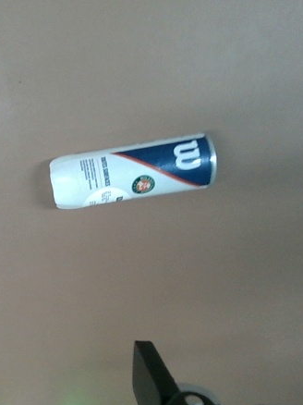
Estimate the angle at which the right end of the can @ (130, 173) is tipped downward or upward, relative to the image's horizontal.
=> up by 9 deg
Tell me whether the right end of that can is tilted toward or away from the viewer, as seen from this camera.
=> away
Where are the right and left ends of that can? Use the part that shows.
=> (216, 160) and (51, 186)
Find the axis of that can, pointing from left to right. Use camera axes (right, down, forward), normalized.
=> x=0.97, y=-0.14, z=0.18
